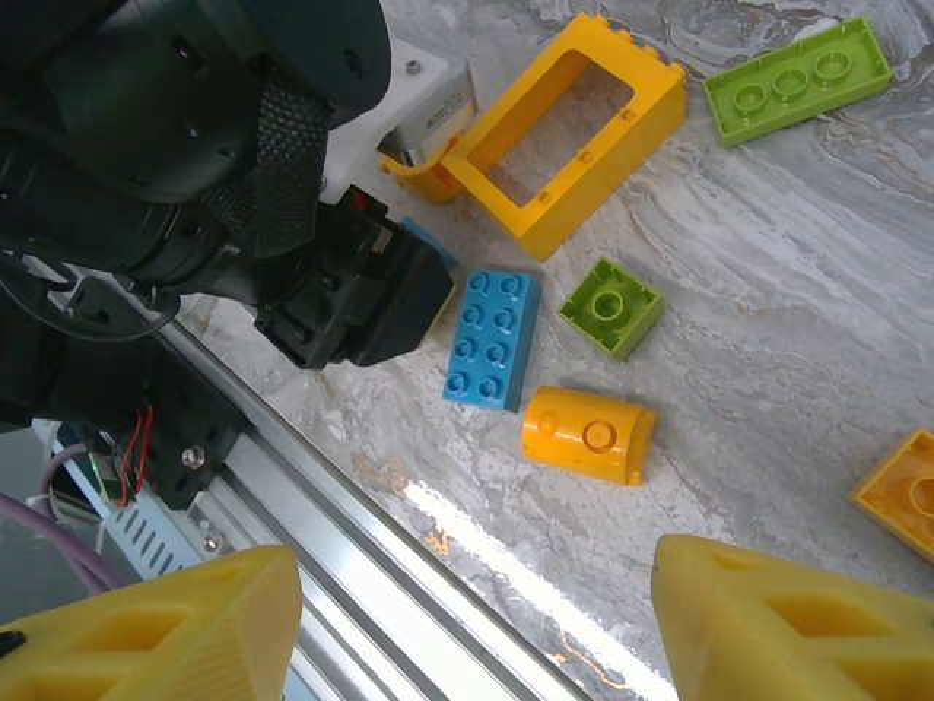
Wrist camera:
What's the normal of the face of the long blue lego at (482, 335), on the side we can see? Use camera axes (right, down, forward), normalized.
[-0.40, -0.21, -0.89]
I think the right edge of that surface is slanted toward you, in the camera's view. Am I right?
Yes.
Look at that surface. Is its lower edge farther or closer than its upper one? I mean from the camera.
Closer.
